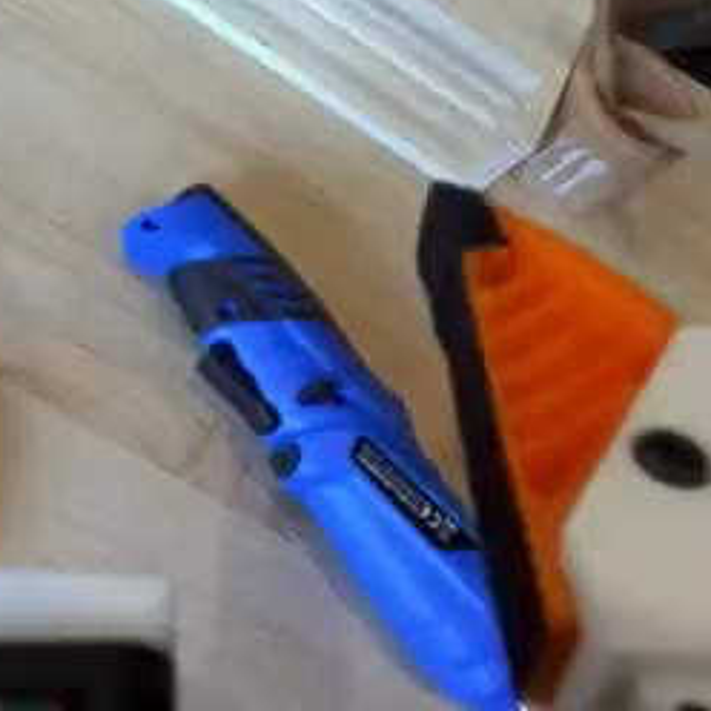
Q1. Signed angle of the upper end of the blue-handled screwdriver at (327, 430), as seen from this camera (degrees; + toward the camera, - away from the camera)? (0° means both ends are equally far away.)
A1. -6

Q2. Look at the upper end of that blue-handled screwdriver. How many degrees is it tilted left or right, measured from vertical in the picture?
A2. Left by 34°.

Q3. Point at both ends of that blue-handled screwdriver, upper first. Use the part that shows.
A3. (167, 192) and (515, 709)

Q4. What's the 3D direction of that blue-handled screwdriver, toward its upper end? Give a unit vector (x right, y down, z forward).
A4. (-0.56, -0.81, 0.14)

